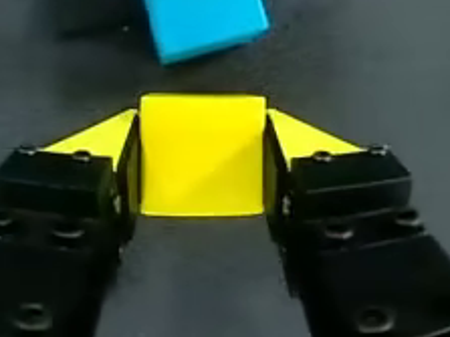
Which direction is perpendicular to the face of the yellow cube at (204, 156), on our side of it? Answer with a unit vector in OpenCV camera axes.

x=0.08, y=0.03, z=-1.00

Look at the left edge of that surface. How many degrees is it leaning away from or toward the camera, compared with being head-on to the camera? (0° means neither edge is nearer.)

2 degrees toward.

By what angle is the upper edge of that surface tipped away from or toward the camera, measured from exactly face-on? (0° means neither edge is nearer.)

0 degrees.

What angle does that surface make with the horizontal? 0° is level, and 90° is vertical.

9 degrees.

